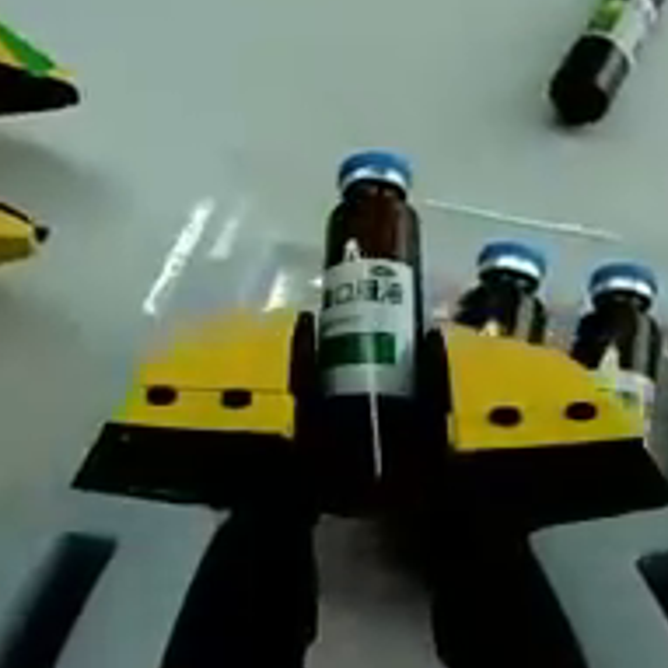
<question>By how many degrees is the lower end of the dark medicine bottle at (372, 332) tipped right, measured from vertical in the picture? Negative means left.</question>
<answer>-2</answer>
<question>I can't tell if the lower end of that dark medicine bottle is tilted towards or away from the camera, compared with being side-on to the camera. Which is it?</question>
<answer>towards</answer>
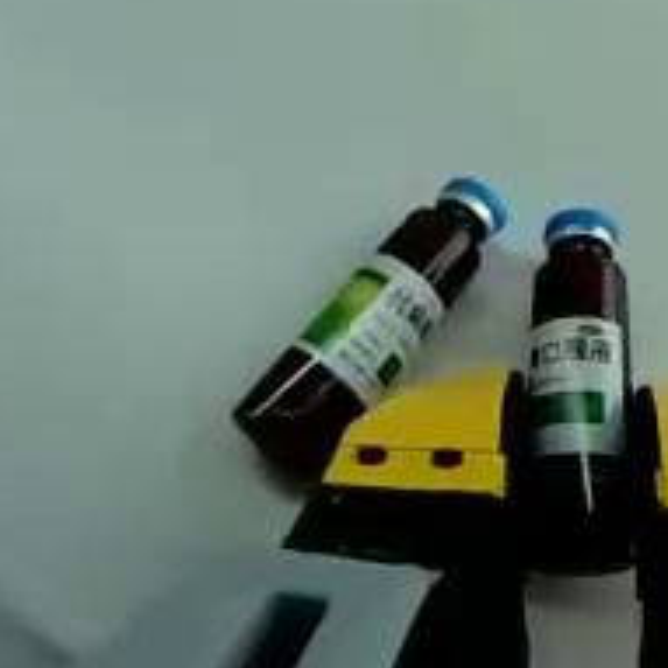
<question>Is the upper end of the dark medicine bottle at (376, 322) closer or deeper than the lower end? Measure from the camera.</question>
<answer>deeper</answer>
